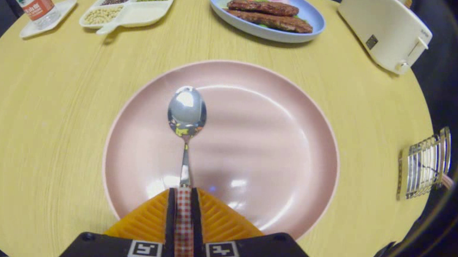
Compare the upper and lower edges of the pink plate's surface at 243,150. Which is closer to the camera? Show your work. Normal (right, down, forward): [0.18, -0.33, -0.93]
Result: Lower
